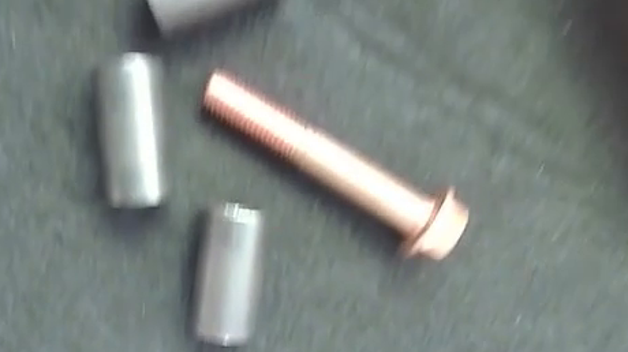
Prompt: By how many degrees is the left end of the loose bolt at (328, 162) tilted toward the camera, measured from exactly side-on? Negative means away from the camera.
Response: 7

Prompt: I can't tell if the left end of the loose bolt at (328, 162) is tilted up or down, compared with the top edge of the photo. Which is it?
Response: Up.

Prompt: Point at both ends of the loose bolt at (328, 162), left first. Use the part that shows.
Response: (205, 84) and (456, 243)

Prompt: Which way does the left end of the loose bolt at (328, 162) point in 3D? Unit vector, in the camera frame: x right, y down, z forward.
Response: (-0.84, -0.54, -0.11)

